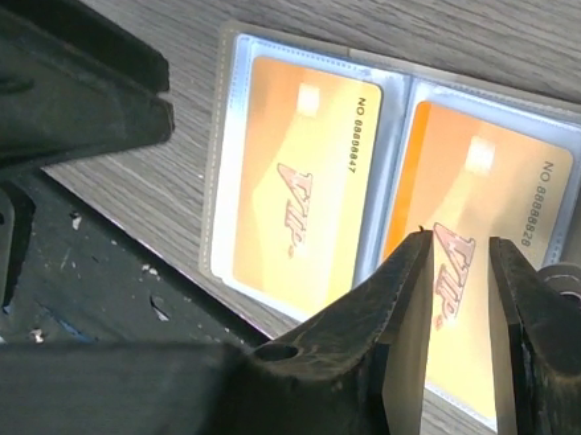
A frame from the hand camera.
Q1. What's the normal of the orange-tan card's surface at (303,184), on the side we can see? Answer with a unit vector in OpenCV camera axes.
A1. x=-0.67, y=0.18, z=-0.72

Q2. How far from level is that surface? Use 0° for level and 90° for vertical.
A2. 1°

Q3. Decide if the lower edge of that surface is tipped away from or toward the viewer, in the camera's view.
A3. away

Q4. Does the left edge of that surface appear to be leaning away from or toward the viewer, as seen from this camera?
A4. away

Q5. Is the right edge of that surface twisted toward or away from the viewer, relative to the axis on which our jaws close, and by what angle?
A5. toward by 25°

